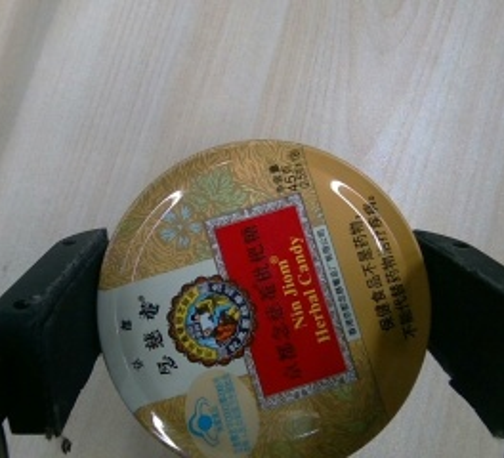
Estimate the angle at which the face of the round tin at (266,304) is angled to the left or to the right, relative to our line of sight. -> right by 5°
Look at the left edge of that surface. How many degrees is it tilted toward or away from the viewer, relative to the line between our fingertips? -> away by 1°
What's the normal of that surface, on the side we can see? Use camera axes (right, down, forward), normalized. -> x=0.06, y=-0.01, z=-1.00
